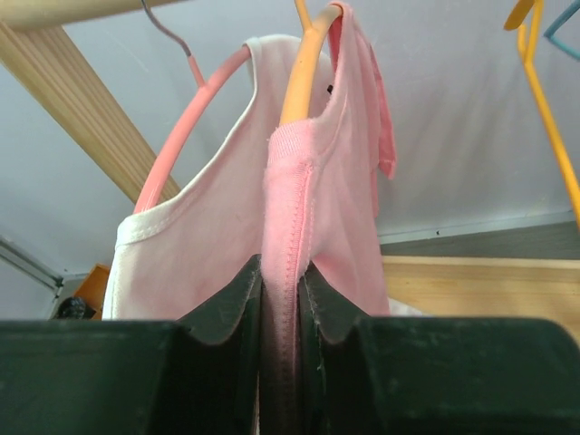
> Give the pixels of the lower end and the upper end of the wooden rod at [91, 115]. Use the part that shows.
[152, 189] and [9, 18]
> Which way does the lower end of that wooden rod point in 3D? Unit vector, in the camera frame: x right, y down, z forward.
[0.22, 0.57, 0.79]
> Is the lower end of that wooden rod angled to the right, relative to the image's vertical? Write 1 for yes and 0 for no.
1
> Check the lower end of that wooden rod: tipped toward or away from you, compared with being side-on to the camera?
away
